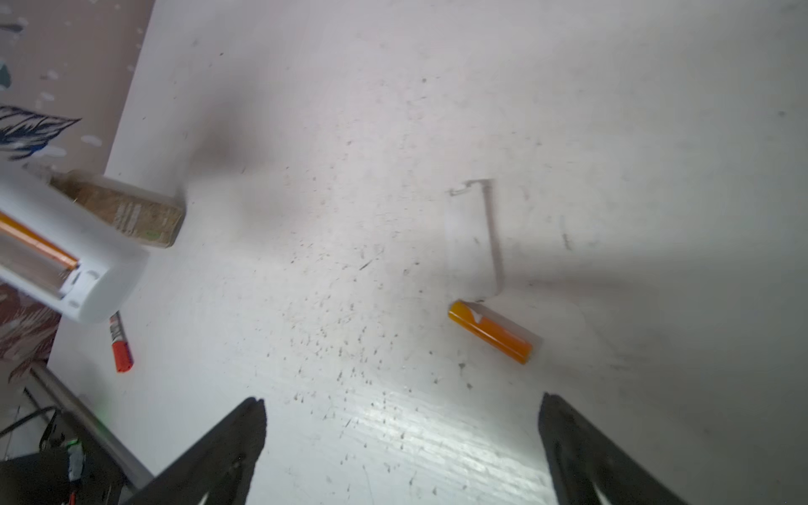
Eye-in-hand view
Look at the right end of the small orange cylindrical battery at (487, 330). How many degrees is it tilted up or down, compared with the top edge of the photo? Down by 31°
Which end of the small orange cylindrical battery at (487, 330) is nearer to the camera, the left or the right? The right end
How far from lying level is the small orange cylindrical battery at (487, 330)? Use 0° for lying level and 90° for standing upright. 1°
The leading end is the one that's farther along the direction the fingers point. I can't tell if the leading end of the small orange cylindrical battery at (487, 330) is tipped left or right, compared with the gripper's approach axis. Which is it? Left
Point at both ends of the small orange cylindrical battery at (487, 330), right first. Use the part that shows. (529, 356) and (450, 307)
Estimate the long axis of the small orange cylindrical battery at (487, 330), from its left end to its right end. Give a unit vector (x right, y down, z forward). (0.76, 0.39, -0.51)
